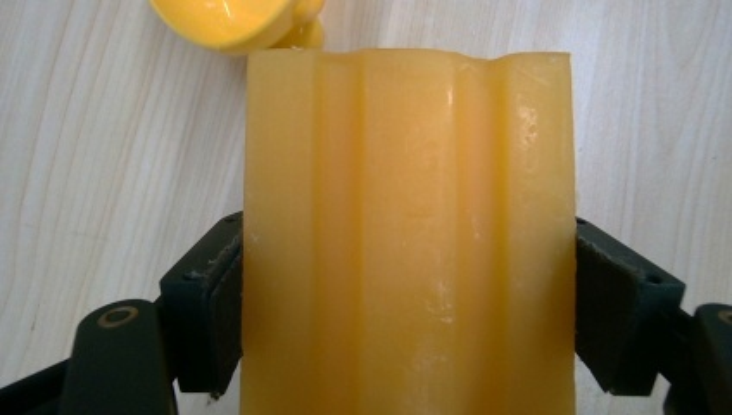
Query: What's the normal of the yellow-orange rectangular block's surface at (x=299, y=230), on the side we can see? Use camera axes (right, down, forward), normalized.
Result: x=0.00, y=-0.02, z=-1.00
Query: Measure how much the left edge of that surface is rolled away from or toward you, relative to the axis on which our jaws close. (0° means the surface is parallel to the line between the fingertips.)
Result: 0°
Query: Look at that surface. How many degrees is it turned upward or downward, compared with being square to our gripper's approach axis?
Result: up by 18°
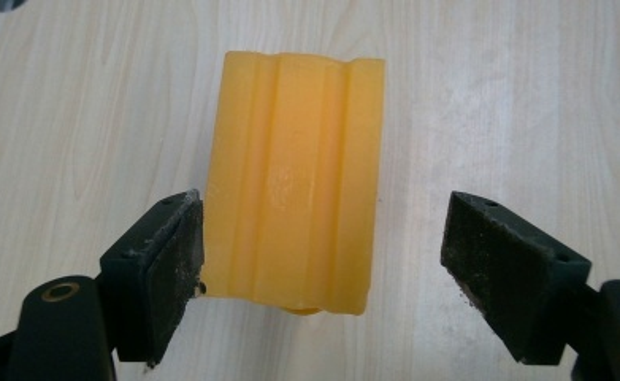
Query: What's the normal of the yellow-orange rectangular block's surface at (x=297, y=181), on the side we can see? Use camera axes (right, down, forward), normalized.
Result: x=-0.02, y=-0.14, z=-0.99
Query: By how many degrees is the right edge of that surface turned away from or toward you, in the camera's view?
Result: toward by 3°
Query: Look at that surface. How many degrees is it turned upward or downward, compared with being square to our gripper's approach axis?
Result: up by 26°
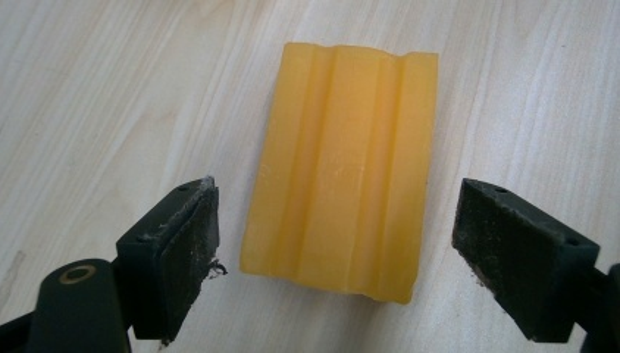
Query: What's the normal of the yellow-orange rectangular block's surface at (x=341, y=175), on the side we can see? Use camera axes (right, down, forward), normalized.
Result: x=-0.14, y=-0.22, z=-0.97
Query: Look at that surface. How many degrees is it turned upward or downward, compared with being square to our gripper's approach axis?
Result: up by 30°
